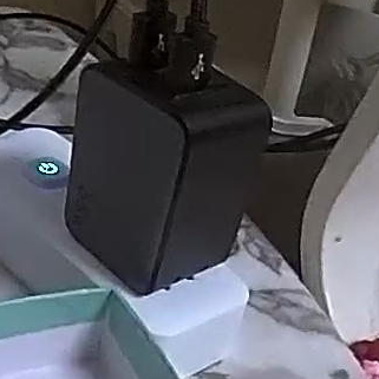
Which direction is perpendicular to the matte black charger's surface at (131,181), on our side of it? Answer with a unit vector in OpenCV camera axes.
x=-0.67, y=0.27, z=-0.70
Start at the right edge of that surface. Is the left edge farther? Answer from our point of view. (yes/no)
Yes.
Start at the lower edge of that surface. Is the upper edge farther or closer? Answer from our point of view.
Closer.
